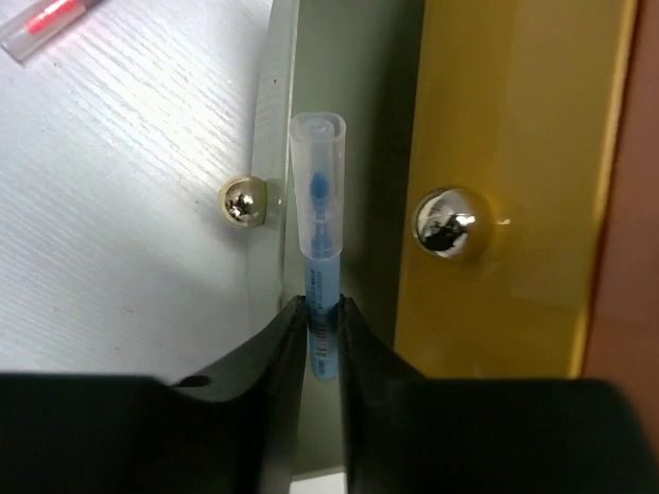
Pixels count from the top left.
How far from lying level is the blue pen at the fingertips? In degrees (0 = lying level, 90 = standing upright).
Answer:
32 degrees
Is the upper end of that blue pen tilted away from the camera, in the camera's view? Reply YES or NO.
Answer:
NO
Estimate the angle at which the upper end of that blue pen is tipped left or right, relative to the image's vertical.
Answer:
Left by 1 degree
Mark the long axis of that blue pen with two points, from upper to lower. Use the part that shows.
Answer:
(318, 112) and (324, 379)
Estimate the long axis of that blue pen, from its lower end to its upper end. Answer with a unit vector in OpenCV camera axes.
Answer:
(0.00, -0.75, -0.66)
